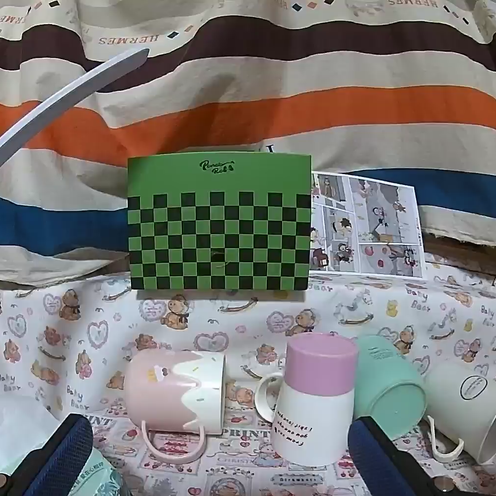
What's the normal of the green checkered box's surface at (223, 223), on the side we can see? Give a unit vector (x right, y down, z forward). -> x=0.05, y=0.09, z=-0.99
